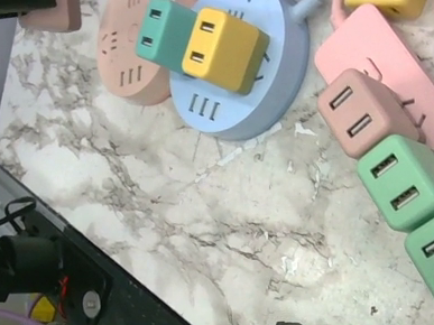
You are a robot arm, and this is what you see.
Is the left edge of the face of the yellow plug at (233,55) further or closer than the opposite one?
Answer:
Closer.
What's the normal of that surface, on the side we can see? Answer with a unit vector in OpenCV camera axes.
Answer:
[0.66, 0.33, -0.67]
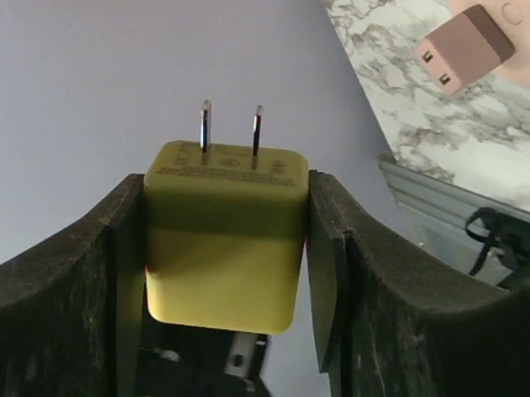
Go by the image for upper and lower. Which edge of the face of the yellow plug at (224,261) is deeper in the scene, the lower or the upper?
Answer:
Lower.
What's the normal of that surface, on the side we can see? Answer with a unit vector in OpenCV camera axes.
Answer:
[-0.05, 0.50, -0.87]
